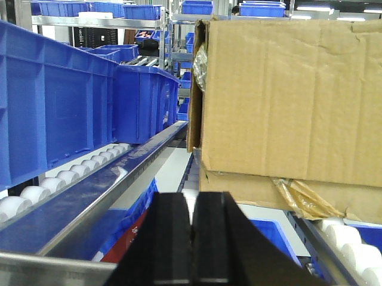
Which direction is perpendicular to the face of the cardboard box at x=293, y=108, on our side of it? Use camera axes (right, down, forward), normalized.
[-0.18, 0.09, -0.98]
